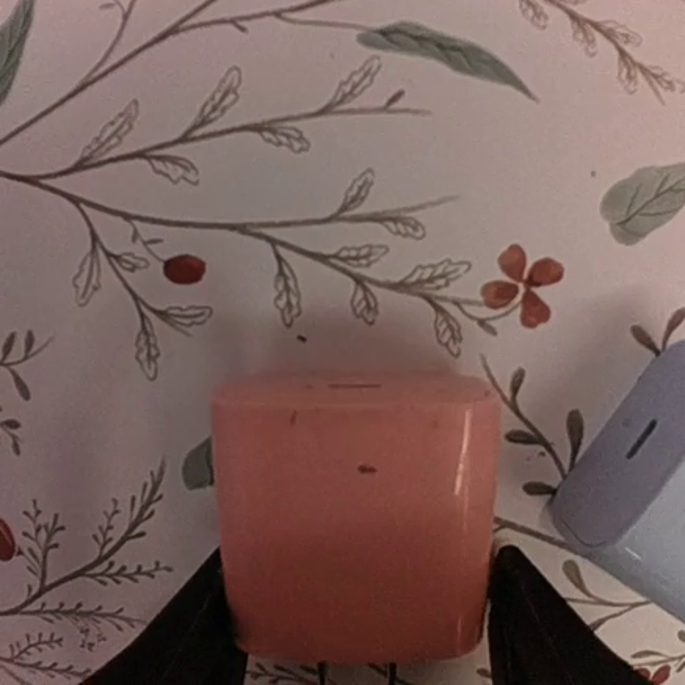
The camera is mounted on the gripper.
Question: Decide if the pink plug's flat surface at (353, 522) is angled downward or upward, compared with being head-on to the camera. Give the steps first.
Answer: Normal (right, down, forward): x=-0.07, y=0.09, z=-0.99
Result: Downward

